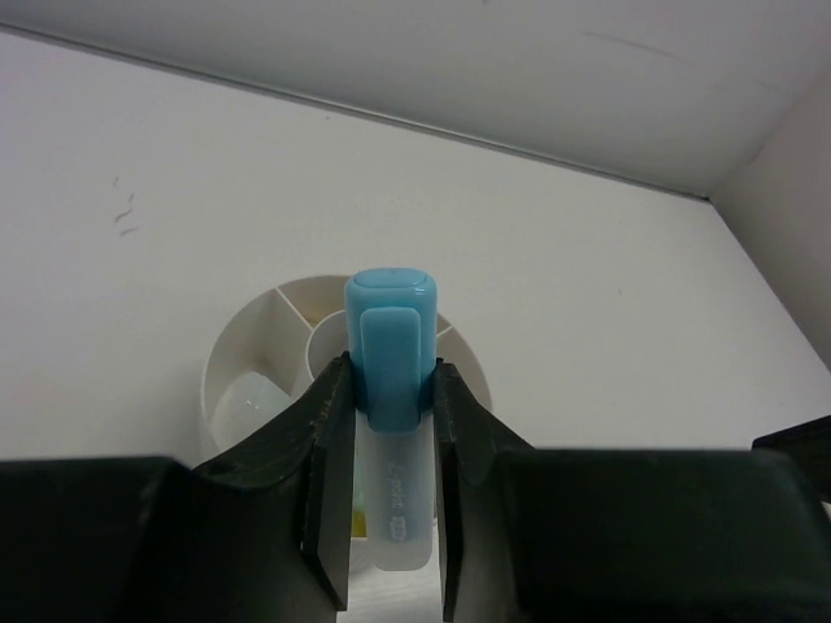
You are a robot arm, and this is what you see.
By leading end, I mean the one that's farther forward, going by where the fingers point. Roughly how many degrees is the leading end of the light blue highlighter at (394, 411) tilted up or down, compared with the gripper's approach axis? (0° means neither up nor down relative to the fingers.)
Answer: 70 deg up
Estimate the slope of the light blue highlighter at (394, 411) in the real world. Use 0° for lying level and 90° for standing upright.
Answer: 62 deg
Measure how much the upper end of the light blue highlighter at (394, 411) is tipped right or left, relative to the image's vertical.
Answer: 3 deg left
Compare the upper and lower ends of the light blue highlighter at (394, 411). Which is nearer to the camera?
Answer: upper
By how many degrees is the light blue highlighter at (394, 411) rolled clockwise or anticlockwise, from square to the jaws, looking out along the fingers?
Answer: 0 deg
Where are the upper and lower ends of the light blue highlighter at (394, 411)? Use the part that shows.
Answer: (387, 268) and (402, 569)
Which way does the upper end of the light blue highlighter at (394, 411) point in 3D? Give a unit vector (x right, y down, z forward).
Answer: x=-0.02, y=-0.87, z=-0.50
